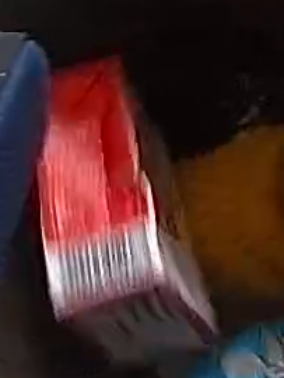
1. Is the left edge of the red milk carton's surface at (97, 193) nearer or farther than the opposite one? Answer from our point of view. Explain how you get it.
Normal (right, down, forward): [-0.29, -0.51, -0.81]
Result: Farther
